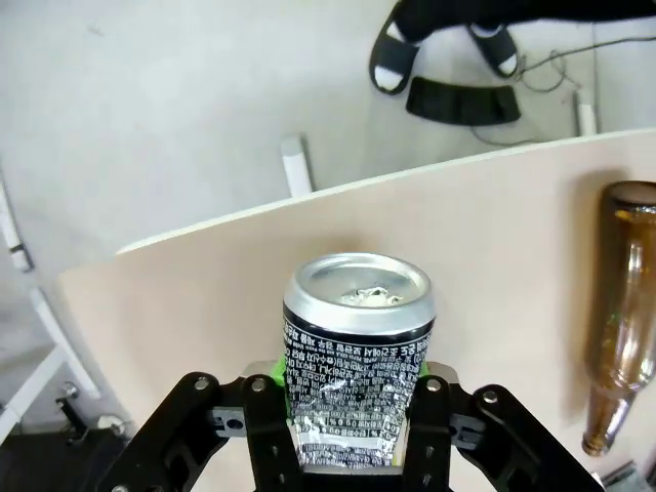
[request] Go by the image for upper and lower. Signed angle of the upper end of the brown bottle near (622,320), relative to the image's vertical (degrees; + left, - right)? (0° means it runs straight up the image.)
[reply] -5
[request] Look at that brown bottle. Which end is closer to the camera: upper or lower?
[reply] upper
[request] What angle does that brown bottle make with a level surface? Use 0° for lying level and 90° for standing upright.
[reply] 2 degrees
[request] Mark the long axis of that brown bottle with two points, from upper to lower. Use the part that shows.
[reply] (622,181) and (598,456)
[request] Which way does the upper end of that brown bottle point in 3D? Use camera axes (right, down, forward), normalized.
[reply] x=-0.32, y=-0.90, z=-0.29
